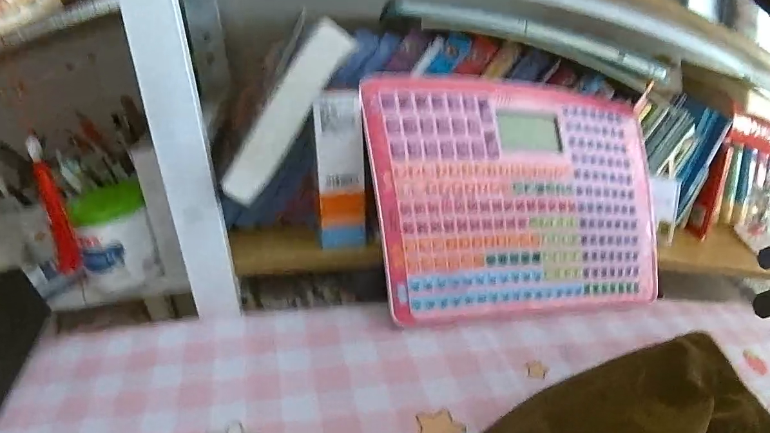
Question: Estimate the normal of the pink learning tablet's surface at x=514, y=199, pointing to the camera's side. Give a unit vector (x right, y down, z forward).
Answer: [0.26, -0.07, -0.96]

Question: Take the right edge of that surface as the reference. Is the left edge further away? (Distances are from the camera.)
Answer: Nope

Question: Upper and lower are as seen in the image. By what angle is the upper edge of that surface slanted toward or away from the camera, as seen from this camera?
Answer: 6 degrees away

